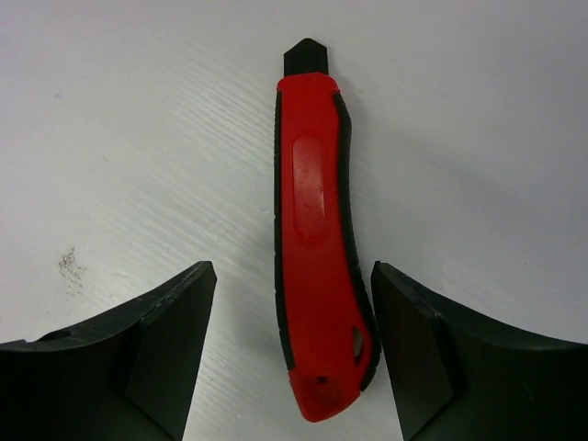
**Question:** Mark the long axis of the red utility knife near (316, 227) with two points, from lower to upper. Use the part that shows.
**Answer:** (328, 420) and (303, 39)

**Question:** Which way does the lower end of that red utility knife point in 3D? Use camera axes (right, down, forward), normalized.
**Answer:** [0.06, 0.99, -0.11]

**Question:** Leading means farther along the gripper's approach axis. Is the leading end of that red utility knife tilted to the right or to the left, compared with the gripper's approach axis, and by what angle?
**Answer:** 3° to the left

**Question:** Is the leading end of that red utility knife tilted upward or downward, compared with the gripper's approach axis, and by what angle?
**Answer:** 34° upward

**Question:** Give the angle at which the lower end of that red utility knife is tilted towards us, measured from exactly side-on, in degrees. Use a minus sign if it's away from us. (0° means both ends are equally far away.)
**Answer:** 7

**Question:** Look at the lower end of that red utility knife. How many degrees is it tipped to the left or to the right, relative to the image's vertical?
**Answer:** 4° to the right

